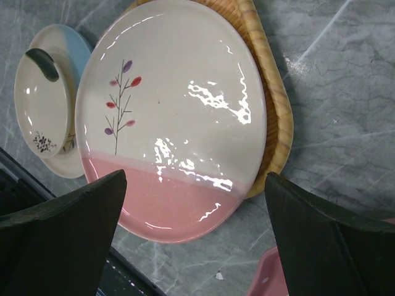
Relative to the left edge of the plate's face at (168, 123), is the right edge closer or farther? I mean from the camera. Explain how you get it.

Normal (right, down, forward): (-0.53, 0.06, -0.84)
Result: closer

